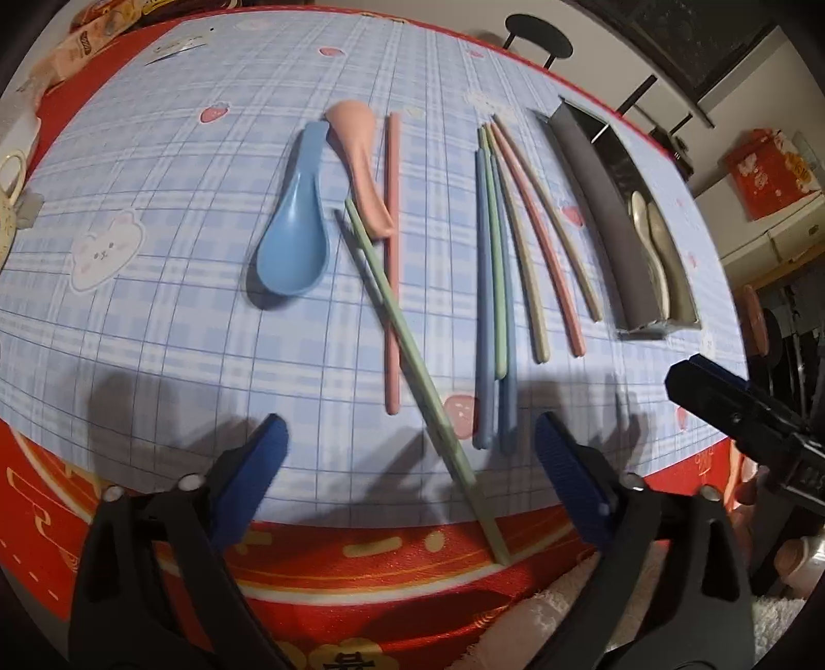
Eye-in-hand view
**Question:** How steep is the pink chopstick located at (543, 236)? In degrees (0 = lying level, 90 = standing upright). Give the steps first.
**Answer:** Ends: lower (580, 356); upper (491, 123)
Axis, upper to lower (right, down, forward): (0.16, 0.95, -0.25)
Up: (0.28, -0.28, -0.92)
Result: 0°

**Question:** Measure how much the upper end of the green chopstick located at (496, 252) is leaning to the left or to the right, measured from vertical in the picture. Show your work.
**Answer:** Ends: upper (482, 126); lower (500, 380)
Result: left by 4°

